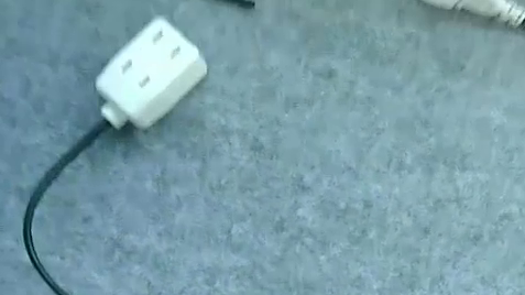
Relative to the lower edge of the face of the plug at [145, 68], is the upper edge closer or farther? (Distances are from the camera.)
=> farther
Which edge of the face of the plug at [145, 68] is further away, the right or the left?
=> left
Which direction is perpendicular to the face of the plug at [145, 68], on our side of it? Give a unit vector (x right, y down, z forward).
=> x=-0.13, y=-0.34, z=-0.93
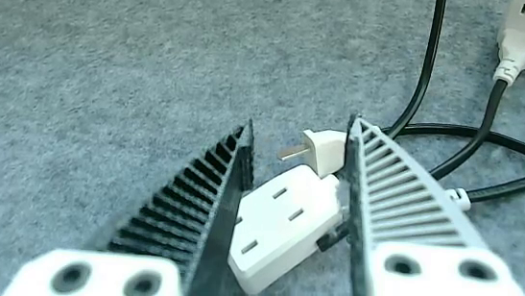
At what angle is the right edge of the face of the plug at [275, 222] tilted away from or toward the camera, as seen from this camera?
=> toward by 4°
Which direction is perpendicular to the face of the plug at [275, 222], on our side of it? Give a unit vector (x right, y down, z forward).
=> x=-0.09, y=-0.60, z=-0.80
